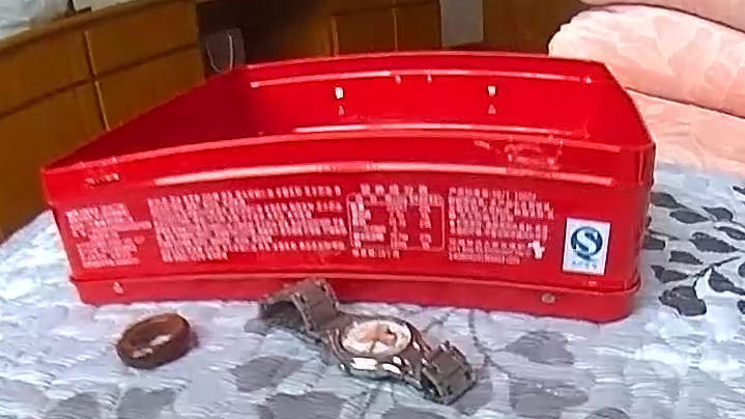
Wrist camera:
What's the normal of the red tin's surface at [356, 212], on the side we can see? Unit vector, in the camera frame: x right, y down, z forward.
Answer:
(-0.23, 0.36, -0.90)
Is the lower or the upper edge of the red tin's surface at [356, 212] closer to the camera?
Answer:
the upper edge
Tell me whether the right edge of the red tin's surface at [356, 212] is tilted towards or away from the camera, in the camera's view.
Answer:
towards the camera
